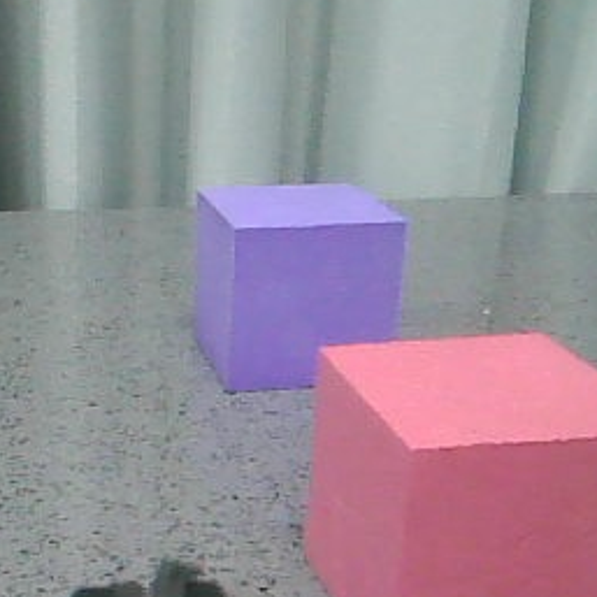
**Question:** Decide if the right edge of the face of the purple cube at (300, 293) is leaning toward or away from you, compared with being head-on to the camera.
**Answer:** away from me

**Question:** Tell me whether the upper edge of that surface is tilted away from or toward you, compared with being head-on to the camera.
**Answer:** toward me

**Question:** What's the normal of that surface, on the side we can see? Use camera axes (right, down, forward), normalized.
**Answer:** (0.28, 0.33, -0.90)

